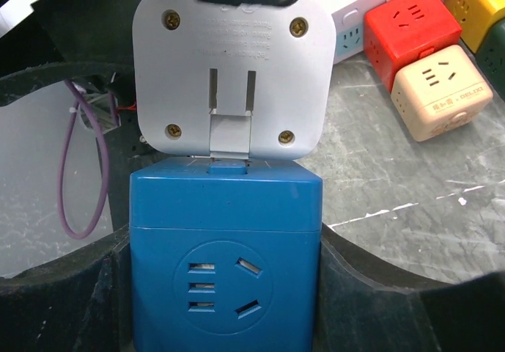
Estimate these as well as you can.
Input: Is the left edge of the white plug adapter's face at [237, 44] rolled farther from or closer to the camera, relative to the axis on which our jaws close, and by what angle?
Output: closer by 2 deg
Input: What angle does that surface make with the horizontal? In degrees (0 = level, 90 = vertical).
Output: 35 deg
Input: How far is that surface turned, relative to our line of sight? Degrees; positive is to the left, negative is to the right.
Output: -1
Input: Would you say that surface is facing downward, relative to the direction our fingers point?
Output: no
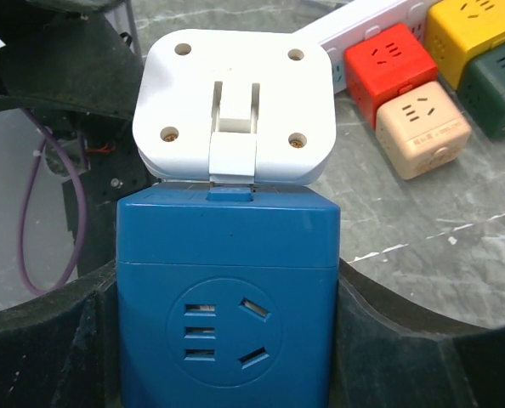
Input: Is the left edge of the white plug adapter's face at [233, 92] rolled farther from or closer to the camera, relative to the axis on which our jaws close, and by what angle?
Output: farther by 1 deg
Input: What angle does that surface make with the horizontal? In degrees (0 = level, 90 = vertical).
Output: 14 deg
